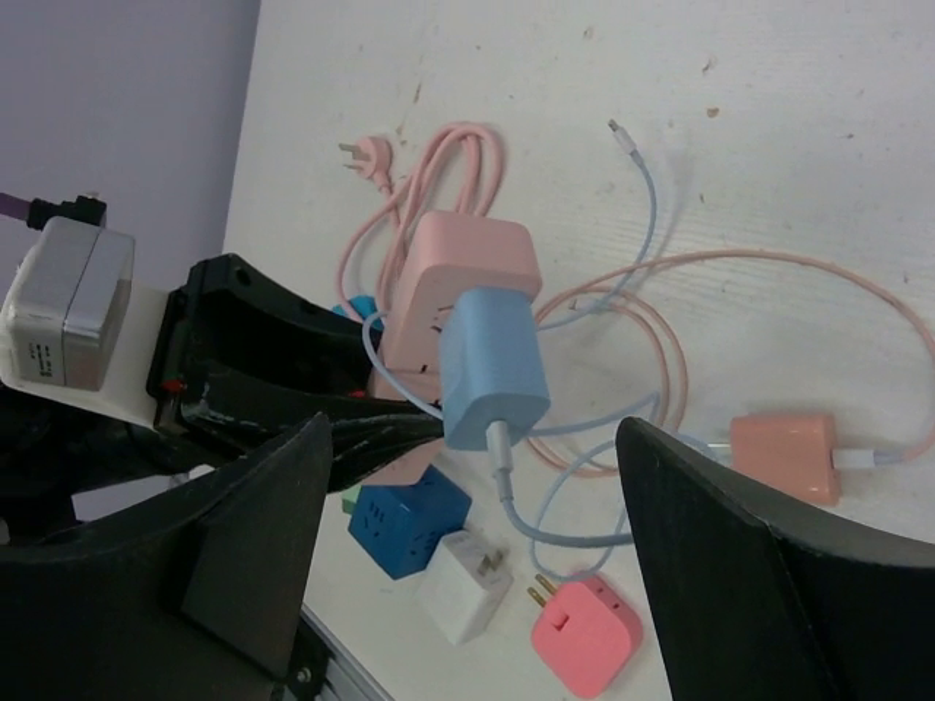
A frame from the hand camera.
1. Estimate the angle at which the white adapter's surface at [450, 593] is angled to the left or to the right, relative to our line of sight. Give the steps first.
Normal (right, down, forward): x=-0.65, y=-0.02, z=-0.76
Result: To the left by 44 degrees.
